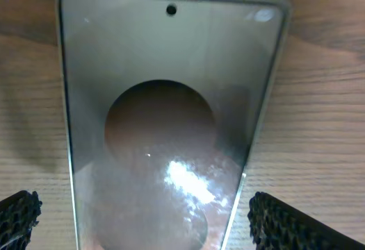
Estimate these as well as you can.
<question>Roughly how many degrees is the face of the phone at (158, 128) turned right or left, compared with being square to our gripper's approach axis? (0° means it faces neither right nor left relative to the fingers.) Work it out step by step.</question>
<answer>Normal (right, down, forward): x=0.15, y=0.37, z=-0.92
Fingers: x=-0.15, y=-0.44, z=0.89
Result: 0°</answer>
